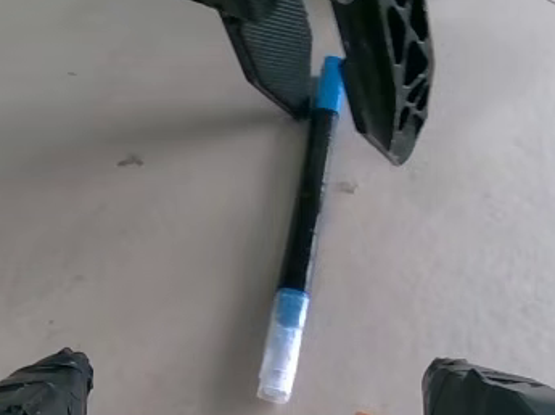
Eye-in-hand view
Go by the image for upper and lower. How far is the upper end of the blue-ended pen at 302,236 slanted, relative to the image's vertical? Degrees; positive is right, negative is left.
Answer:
10
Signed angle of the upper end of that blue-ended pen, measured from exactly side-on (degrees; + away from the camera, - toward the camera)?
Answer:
44
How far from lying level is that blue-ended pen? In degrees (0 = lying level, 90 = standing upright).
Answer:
1 deg
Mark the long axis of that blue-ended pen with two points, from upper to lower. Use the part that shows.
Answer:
334,56 and 273,402
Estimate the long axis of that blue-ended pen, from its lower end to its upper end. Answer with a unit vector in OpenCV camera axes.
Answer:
x=0.14, y=-0.73, z=0.67
